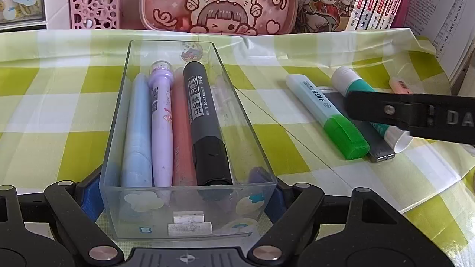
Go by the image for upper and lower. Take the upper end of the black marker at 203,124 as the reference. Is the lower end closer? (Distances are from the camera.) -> yes
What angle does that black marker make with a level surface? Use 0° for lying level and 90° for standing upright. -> 2 degrees
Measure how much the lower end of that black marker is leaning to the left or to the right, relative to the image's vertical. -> right by 10 degrees
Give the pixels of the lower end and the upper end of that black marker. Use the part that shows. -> 214,187 and 192,61
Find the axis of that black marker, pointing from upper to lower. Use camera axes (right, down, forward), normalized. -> (0.20, 0.66, -0.72)
